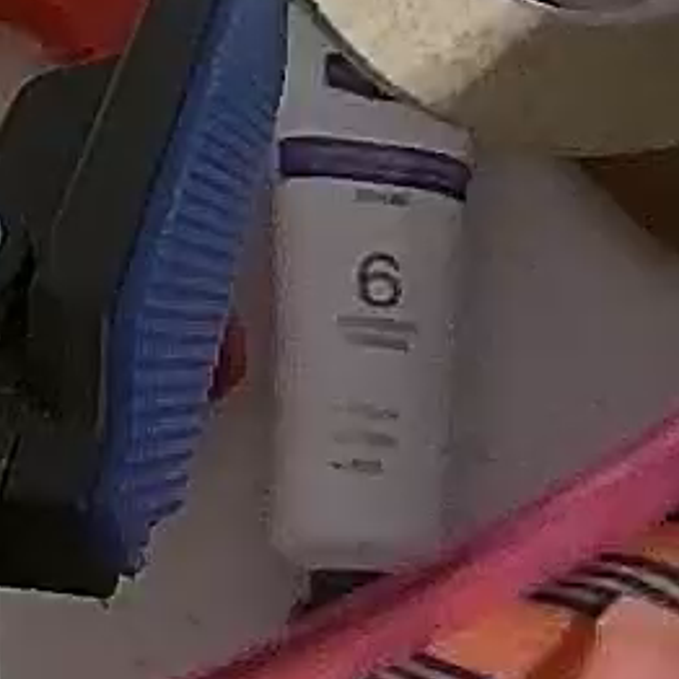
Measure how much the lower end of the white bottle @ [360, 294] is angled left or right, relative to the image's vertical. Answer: 1° right
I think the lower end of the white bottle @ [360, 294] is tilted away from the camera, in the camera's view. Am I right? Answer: no
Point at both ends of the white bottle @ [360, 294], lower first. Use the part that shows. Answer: [366, 569] and [359, 17]
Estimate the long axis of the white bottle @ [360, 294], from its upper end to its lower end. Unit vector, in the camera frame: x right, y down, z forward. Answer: (0.00, 0.95, -0.30)
